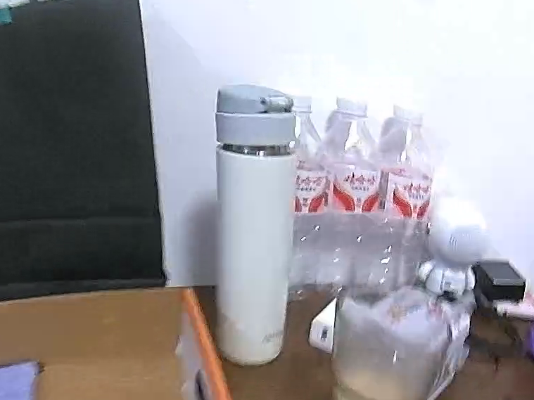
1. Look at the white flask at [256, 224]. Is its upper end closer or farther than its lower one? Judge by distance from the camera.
closer
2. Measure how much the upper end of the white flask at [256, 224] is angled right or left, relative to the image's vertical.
right by 2 deg
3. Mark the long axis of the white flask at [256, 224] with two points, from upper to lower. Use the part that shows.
[256, 85] and [247, 364]
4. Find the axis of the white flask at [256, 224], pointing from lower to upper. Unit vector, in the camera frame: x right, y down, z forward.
[0.06, -0.96, -0.27]
